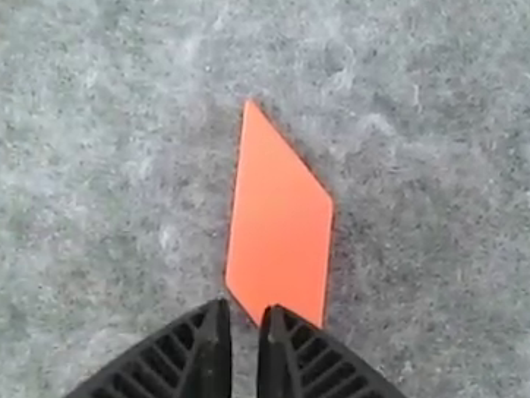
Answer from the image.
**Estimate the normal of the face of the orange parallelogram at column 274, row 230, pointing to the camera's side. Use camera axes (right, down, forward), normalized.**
(0.04, -0.16, -0.99)

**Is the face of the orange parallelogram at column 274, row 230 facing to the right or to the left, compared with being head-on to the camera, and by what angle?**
3° to the right

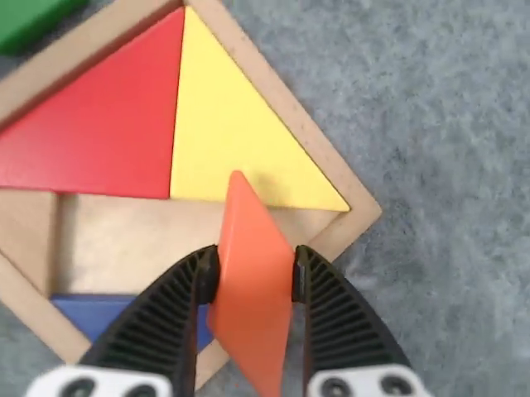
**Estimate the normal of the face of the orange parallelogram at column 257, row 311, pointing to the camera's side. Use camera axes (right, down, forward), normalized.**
(0.36, 0.04, -0.93)

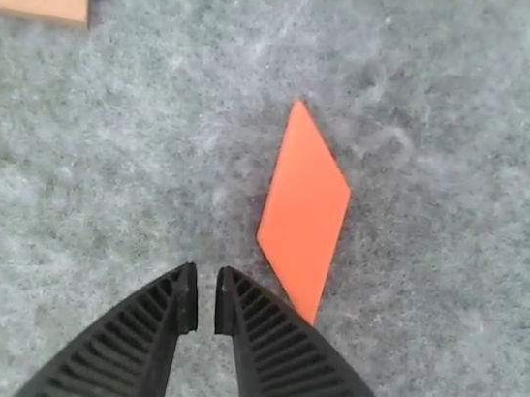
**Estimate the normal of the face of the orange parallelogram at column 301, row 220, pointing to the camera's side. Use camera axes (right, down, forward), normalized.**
(0.10, 0.02, -0.99)

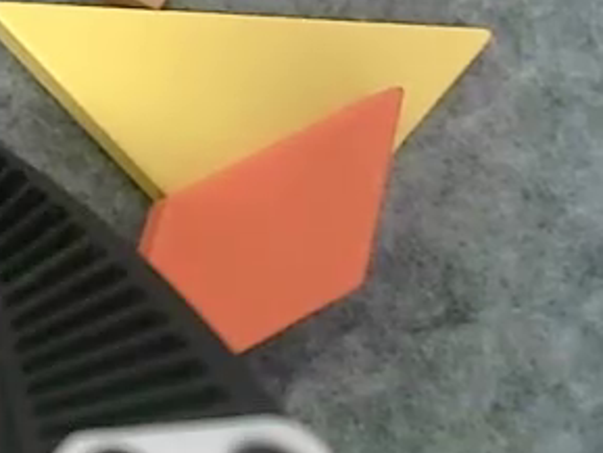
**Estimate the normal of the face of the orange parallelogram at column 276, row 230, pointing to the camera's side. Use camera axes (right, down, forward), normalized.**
(0.44, -0.12, -0.89)

